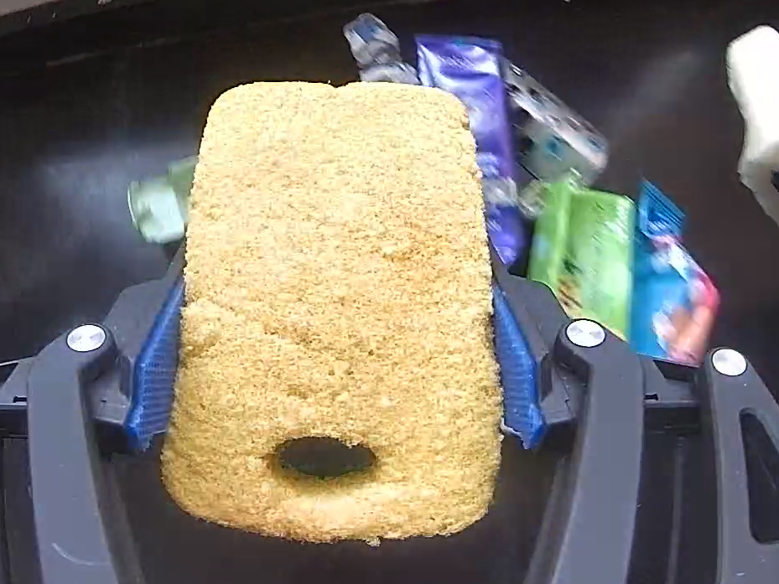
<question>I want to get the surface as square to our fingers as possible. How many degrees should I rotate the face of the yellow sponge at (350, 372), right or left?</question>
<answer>turn it 1° left</answer>
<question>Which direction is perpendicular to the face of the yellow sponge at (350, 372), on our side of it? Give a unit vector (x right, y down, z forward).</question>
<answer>(0.14, -0.03, -0.99)</answer>
